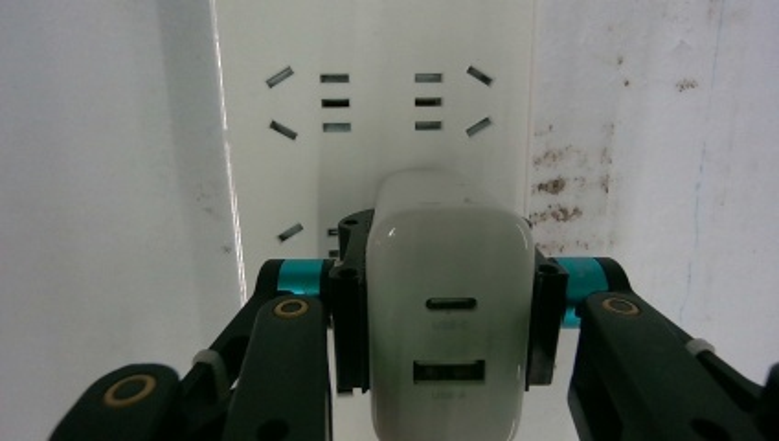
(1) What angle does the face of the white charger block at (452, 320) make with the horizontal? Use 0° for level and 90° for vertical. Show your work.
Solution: Normal (right, down, forward): (0.08, 0.24, -0.97)
Up: (0.09, 0.21, -0.97)
Result: 2°.
